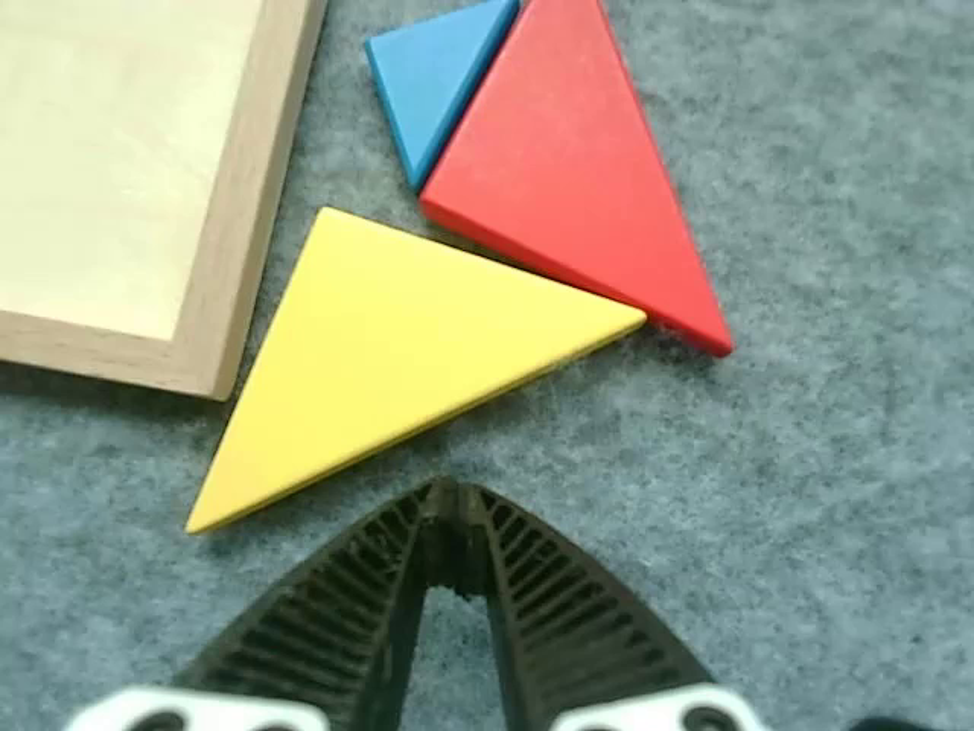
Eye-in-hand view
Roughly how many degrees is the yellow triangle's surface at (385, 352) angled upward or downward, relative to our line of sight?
11° up
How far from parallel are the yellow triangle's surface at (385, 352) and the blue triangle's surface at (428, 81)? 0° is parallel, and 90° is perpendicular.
1°
